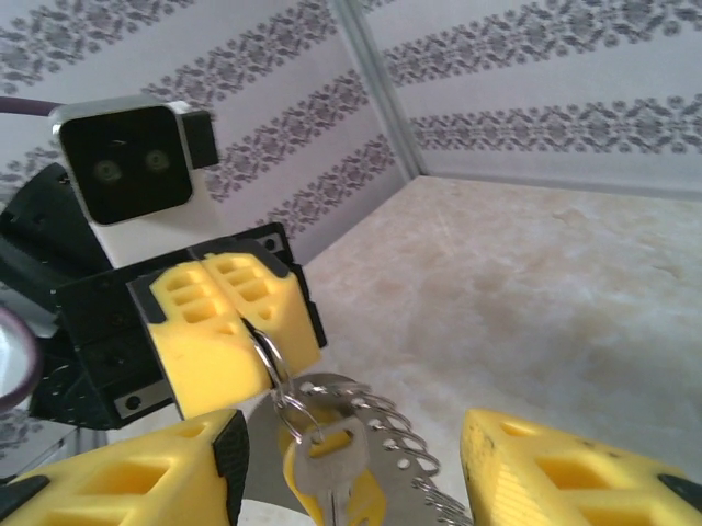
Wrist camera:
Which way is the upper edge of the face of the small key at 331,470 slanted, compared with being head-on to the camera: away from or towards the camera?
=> towards the camera
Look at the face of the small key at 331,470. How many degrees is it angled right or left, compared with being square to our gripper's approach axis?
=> right by 30°
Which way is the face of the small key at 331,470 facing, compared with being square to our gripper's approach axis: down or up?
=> up
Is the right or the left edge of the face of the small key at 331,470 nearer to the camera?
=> the left edge
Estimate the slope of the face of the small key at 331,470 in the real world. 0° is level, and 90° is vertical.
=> 89°
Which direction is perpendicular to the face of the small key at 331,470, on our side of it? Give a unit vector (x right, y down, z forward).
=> [0.50, 0.21, -0.84]
